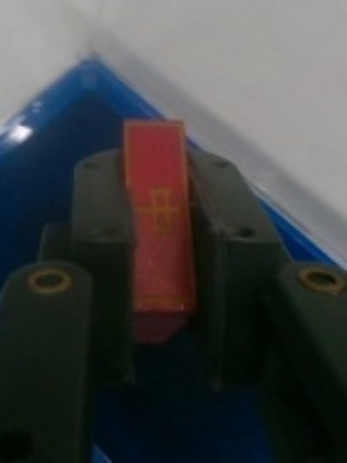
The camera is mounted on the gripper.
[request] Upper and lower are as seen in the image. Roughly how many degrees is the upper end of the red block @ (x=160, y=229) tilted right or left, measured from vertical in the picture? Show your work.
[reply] Ends: upper (x=154, y=121); lower (x=167, y=342)
Result: 3 degrees left
